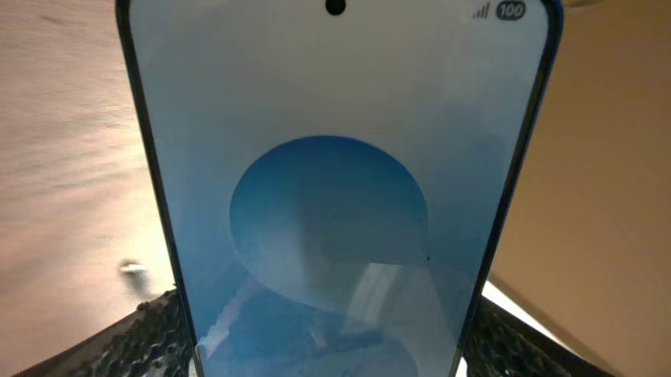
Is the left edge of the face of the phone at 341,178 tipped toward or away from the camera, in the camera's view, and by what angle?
1 degree toward
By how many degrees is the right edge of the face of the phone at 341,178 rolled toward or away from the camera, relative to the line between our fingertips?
0 degrees
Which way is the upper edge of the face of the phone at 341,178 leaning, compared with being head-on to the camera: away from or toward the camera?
Toward
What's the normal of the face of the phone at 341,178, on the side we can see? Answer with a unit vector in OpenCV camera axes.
[0.00, 0.39, -0.92]
